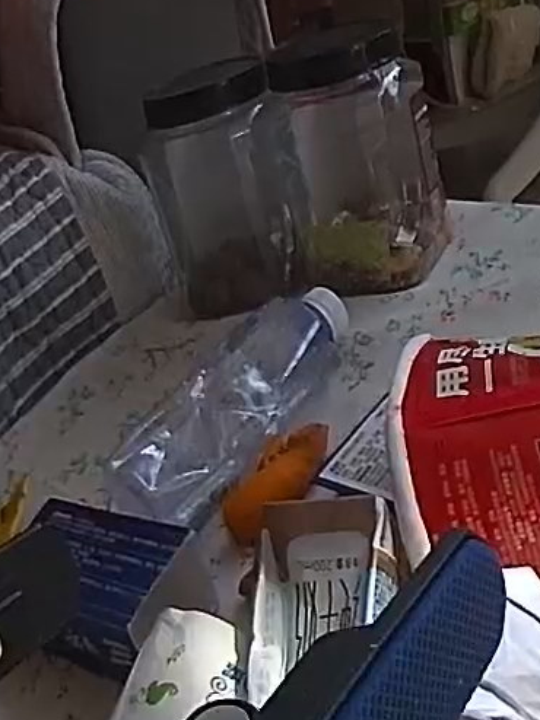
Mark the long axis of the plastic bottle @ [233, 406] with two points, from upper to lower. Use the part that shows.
[340, 299] and [132, 518]
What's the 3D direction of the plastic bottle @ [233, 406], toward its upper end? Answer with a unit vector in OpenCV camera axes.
(0.62, -0.56, 0.55)
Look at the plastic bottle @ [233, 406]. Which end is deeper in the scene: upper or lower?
upper
